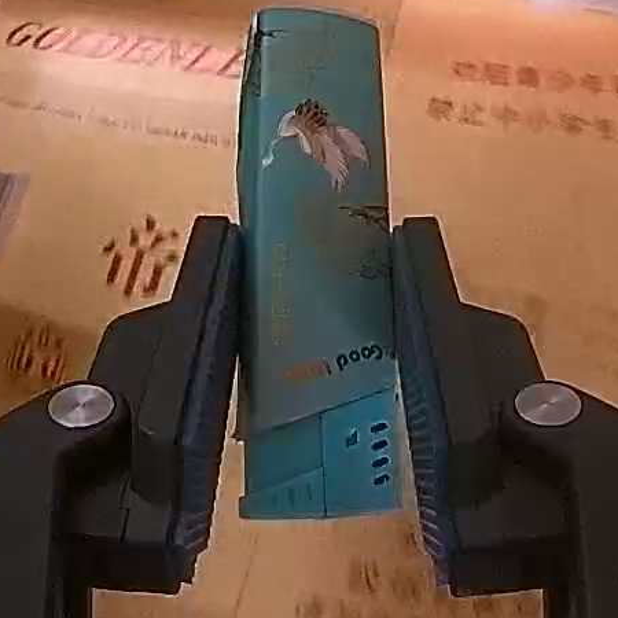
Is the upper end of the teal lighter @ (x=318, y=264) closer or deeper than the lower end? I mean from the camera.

Deeper

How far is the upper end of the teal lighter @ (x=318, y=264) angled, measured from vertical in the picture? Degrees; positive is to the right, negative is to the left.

-2

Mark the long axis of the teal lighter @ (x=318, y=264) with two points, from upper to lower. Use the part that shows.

(x=309, y=8) and (x=327, y=518)

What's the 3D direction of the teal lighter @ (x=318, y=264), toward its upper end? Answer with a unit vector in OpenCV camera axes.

[-0.03, -0.96, 0.27]

